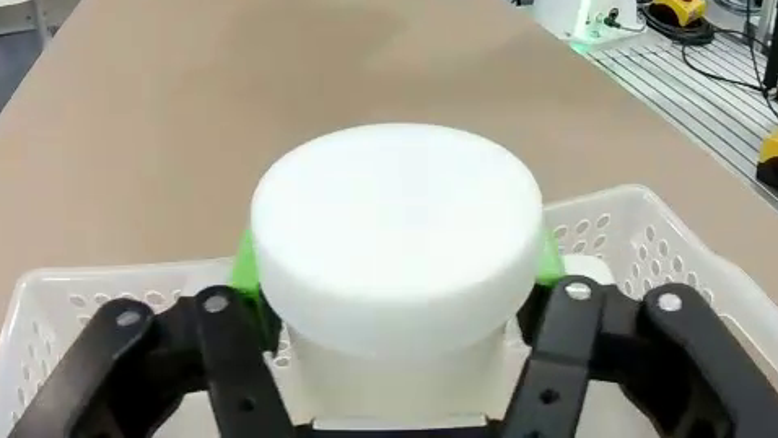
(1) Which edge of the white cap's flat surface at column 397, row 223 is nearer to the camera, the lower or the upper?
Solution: lower
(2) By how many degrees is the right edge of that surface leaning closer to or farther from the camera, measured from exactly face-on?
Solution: 2° closer
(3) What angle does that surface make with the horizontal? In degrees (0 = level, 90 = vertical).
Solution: 2°
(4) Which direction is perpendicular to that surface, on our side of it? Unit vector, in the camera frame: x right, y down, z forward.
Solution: (-0.03, -0.76, -0.65)
